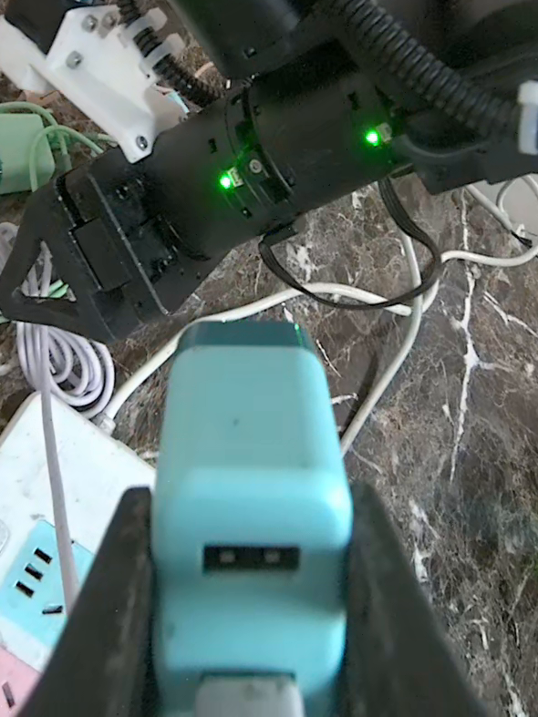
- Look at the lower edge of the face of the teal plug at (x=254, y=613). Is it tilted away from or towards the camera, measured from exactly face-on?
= Away.
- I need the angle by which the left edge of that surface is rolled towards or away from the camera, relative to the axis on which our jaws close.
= 2° away.
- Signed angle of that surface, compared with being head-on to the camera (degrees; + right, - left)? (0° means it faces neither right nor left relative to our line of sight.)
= -1
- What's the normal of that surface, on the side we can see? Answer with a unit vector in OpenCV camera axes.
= [0.00, 0.43, -0.90]
